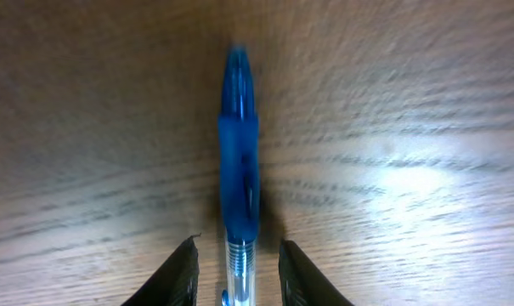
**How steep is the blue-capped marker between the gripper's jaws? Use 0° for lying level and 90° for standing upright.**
5 deg.

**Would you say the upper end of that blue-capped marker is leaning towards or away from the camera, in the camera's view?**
Towards.

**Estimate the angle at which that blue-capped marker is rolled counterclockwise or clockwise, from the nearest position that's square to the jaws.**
1 deg counterclockwise.

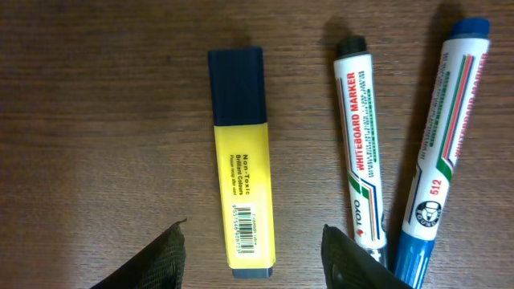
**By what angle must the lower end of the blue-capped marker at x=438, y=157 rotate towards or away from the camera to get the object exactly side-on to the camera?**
Turn it 10 deg towards the camera.

